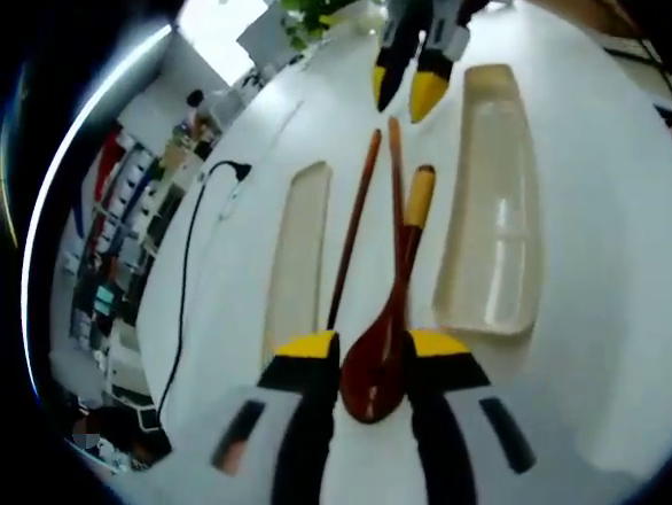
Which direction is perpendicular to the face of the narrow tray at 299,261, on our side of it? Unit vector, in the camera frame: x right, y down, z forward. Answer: (-0.57, -0.41, -0.71)
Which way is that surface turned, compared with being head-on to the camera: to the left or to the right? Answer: To the left.
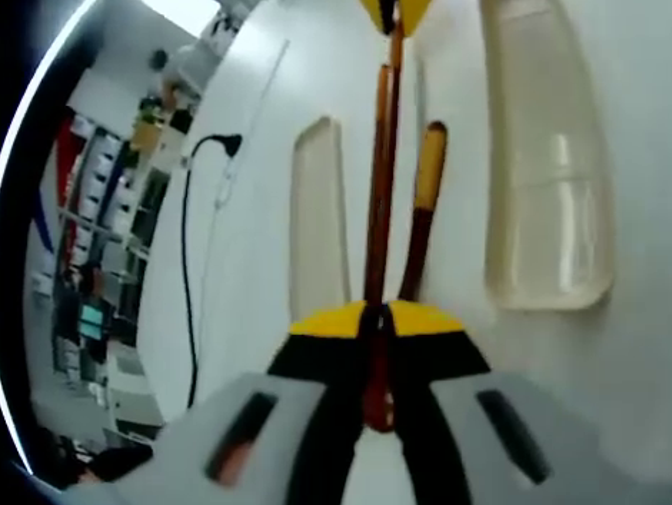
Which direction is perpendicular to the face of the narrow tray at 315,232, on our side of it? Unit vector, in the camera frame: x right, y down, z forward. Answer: (-0.71, -0.21, -0.67)
